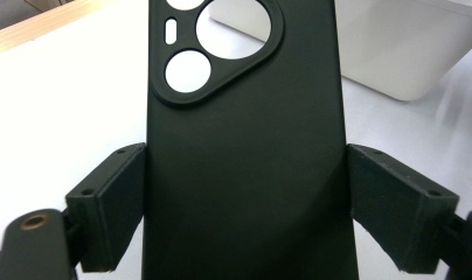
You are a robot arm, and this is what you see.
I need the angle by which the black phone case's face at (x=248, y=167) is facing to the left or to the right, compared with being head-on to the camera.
4° right.
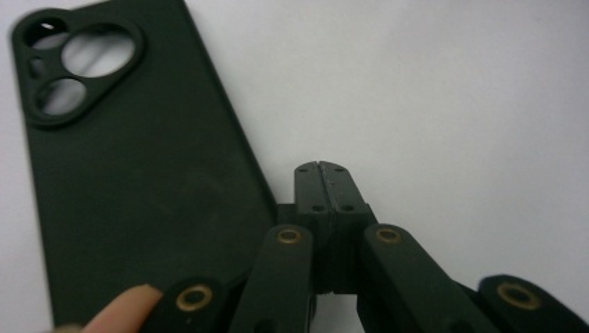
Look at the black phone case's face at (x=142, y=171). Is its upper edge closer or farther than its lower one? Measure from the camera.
Farther.
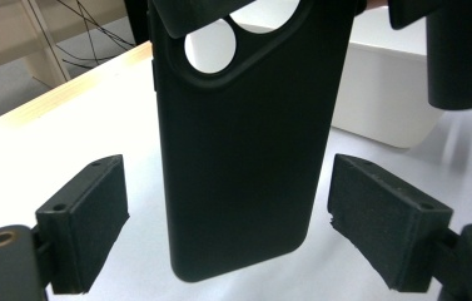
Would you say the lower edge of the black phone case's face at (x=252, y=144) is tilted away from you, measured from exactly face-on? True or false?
True.
